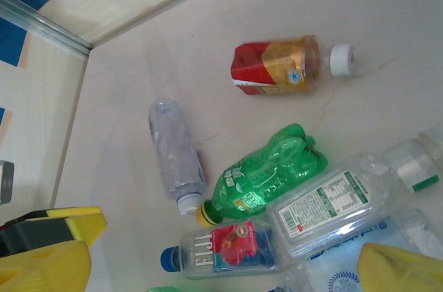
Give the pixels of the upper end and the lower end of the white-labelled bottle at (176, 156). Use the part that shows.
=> (161, 98) and (191, 213)
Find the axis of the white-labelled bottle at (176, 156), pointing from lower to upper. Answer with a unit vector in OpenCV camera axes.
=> (-0.29, -0.83, 0.48)
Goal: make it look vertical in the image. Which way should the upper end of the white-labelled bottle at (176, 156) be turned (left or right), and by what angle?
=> turn it right by 15°
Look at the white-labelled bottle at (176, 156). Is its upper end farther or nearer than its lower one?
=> farther
